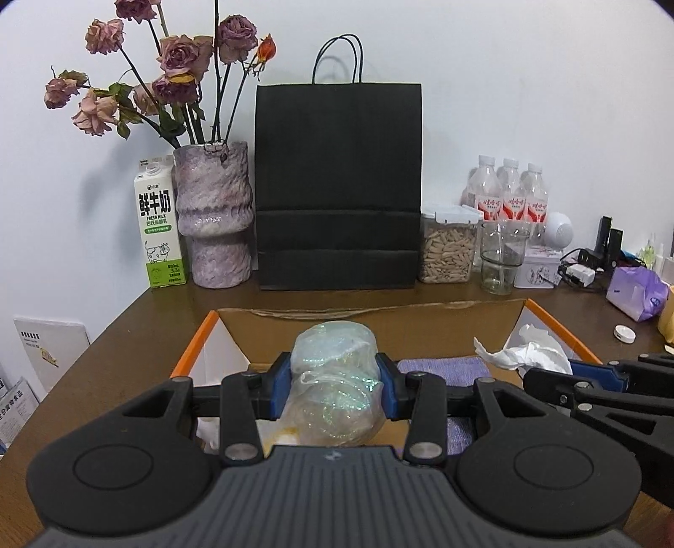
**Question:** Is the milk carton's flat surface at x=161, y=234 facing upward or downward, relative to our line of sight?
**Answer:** down

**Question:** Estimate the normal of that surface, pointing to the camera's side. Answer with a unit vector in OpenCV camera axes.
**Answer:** [0.29, 0.32, -0.90]

